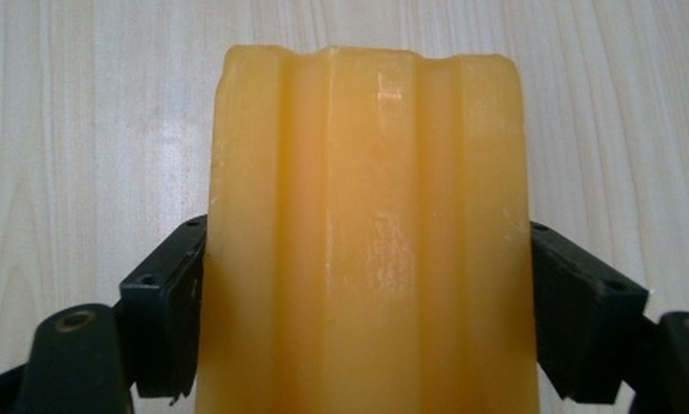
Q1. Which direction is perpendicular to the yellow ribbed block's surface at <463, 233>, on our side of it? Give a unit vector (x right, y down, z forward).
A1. (0.06, -0.10, -0.99)

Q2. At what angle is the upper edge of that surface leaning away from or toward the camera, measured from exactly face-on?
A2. 2° away

